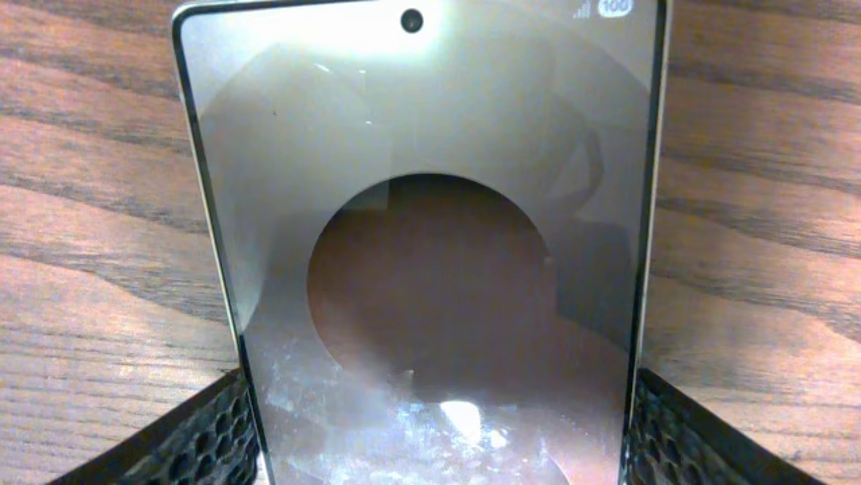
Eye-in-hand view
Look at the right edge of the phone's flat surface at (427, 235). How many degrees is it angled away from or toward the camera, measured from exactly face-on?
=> Toward the camera by 3°.
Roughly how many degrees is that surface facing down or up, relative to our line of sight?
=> Down by 18°.
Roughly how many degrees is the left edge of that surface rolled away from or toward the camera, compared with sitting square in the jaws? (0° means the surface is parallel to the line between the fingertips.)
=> Away from the camera by 2°.
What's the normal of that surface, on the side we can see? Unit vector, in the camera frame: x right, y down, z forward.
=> [-0.05, 0.33, -0.94]
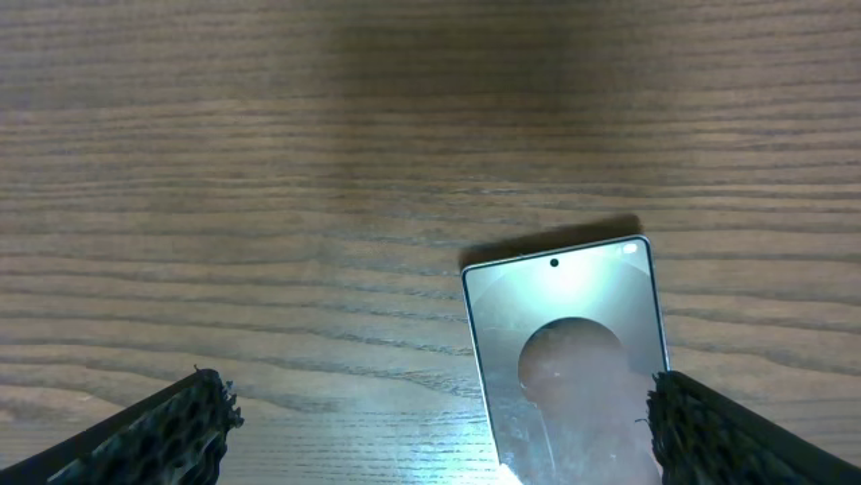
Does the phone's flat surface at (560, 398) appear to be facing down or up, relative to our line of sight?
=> Down.
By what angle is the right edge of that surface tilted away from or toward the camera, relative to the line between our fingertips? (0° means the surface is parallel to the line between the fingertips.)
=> Toward the camera by 1°.
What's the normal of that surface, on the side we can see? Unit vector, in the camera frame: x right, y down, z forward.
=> [-0.02, 0.18, -0.98]
